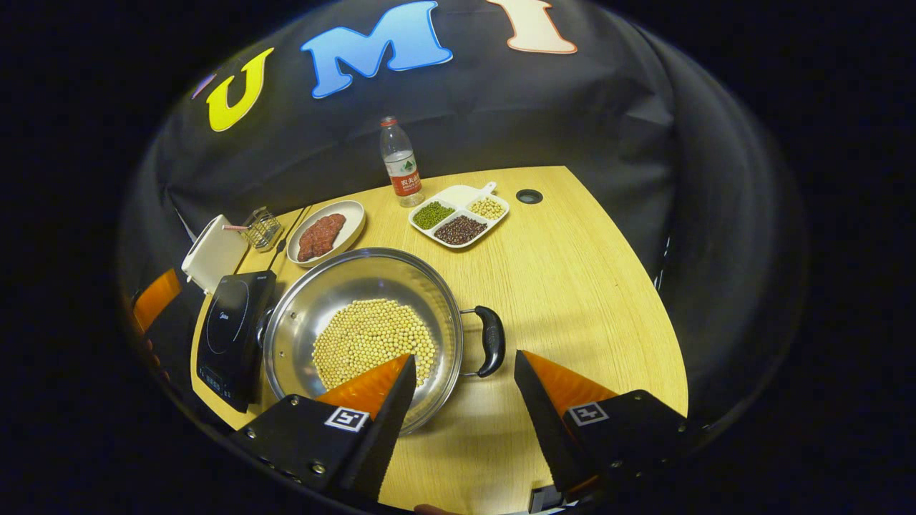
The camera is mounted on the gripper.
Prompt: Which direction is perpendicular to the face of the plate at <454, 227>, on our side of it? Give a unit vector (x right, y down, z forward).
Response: x=-0.19, y=-0.60, z=-0.77

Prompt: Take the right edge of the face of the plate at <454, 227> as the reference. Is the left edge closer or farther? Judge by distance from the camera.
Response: farther

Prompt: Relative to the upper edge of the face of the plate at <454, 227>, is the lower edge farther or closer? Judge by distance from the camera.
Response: closer

